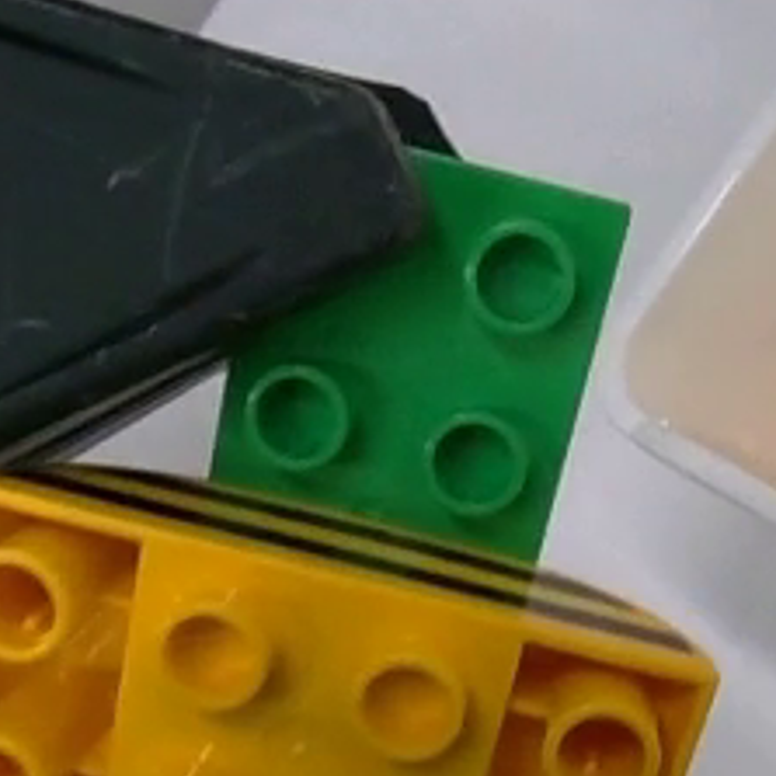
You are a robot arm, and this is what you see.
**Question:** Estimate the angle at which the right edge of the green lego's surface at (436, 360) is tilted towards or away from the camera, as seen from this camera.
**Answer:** 3 degrees towards the camera.

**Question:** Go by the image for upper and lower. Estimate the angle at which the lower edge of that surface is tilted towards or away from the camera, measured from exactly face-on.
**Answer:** 4 degrees away from the camera.

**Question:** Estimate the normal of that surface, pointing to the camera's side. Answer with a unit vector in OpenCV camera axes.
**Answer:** (-0.08, 0.08, -0.99)

